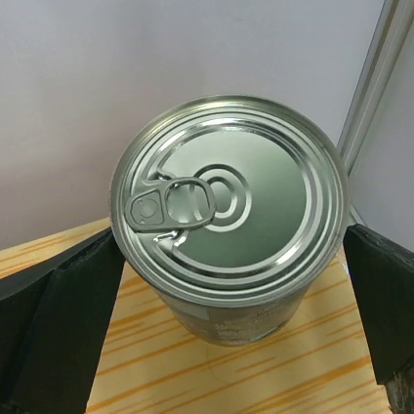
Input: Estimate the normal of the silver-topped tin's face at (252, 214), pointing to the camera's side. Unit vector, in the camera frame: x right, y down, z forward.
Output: x=-0.11, y=-0.35, z=-0.93
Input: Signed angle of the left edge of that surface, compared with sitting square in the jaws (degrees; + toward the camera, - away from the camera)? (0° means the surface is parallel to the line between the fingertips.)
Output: -1
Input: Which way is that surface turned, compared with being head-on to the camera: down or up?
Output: up
